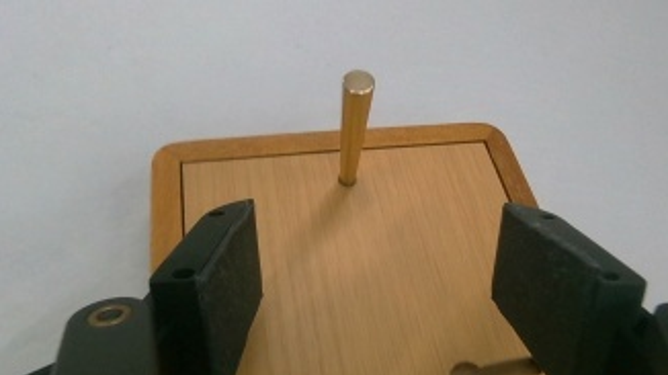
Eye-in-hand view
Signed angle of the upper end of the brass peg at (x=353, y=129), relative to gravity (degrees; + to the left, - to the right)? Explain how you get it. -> Ends: upper (x=360, y=70); lower (x=346, y=185)
Axis, lower to upper (right, down, forward): (0.04, -0.55, -0.83)
Up: (0.11, -0.58, -0.81)
Result: 4
